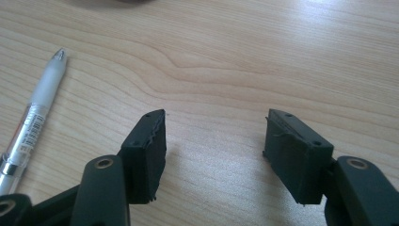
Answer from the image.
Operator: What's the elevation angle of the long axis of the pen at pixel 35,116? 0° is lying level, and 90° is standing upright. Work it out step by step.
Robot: Ends: upper 62,48; lower 1,195
Axis, lower to upper (right, down, forward): x=-0.06, y=-0.86, z=0.51
Up: x=-0.06, y=-0.52, z=-0.85
Result: 1 degree.
